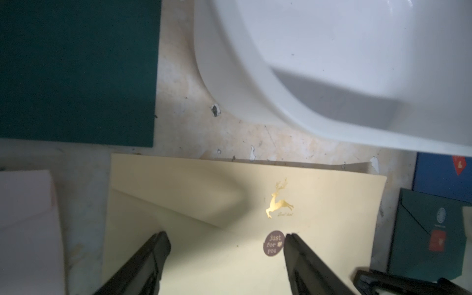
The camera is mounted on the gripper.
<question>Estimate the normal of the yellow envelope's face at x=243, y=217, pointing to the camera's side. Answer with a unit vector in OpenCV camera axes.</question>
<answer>(0.40, 0.05, -0.91)</answer>
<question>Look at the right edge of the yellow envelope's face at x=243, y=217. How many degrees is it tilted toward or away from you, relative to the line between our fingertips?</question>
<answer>21 degrees away.</answer>
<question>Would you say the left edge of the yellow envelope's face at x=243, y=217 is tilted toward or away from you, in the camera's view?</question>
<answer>Toward.</answer>
